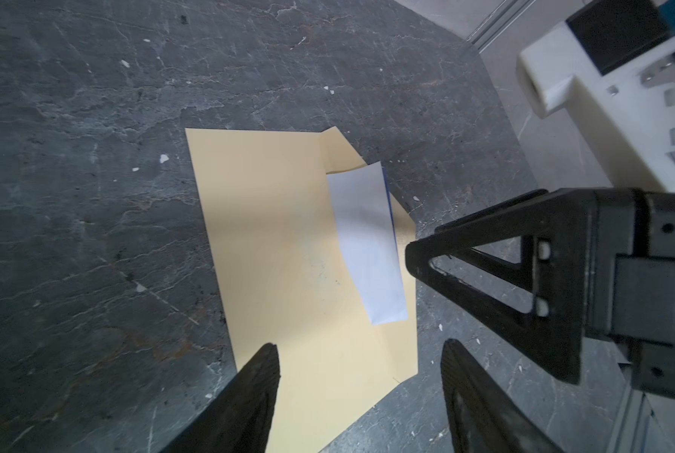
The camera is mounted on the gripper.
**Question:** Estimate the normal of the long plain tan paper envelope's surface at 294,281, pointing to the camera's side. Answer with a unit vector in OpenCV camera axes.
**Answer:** (0.46, -0.30, -0.83)

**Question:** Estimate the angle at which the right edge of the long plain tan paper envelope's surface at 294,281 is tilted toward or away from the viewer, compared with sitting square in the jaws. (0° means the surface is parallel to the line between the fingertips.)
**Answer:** 32 deg away from the viewer

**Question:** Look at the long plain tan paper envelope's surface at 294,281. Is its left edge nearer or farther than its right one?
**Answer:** Nearer

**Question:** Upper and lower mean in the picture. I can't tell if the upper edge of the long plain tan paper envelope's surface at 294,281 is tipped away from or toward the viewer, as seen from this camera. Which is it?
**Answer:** Away from the viewer

